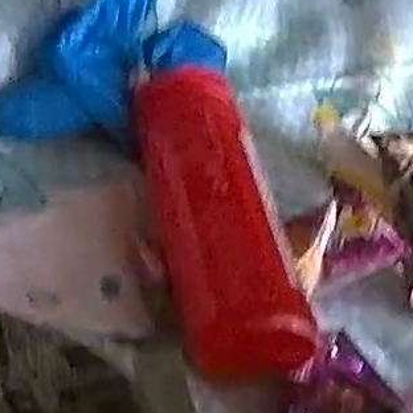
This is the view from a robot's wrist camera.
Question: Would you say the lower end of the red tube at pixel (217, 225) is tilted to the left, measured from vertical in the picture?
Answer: No

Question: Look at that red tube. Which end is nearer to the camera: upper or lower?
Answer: The lower end

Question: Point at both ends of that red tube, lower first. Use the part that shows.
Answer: (257, 381) and (175, 68)

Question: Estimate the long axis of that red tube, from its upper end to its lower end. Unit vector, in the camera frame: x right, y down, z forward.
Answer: x=0.19, y=0.75, z=-0.63

